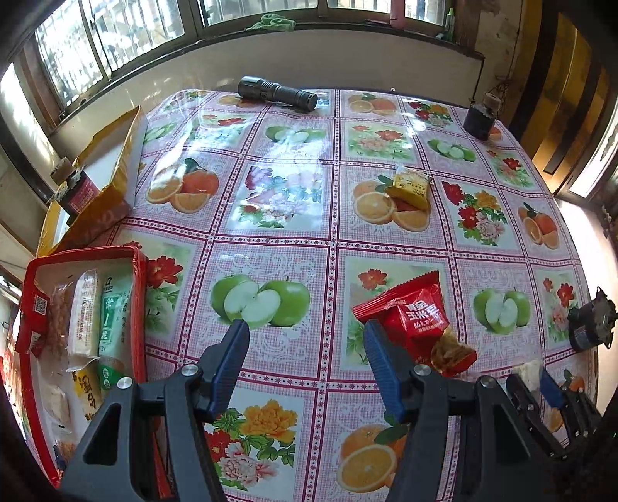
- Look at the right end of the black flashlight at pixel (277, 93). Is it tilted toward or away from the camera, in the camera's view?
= toward
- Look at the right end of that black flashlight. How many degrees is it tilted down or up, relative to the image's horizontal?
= 13° down
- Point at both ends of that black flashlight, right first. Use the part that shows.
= (316, 103) and (238, 85)
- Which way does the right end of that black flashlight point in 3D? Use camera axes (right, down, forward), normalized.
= x=0.89, y=0.45, z=-0.12
